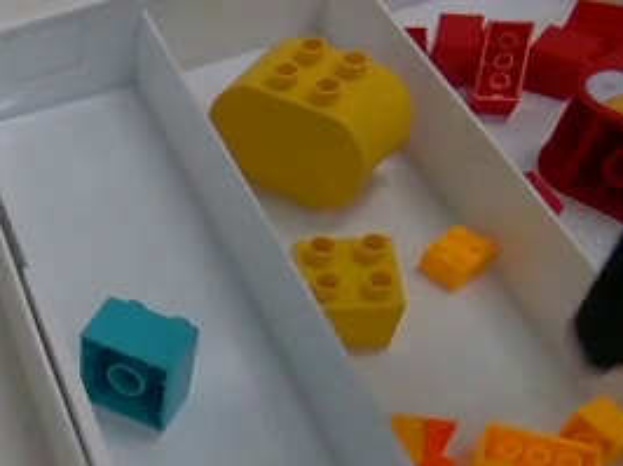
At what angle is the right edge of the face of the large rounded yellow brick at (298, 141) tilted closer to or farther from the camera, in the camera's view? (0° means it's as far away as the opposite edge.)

31 degrees closer to the camera.

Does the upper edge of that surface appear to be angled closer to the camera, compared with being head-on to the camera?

Yes.

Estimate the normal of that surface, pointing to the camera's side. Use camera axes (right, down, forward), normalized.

x=-0.45, y=0.51, z=-0.73

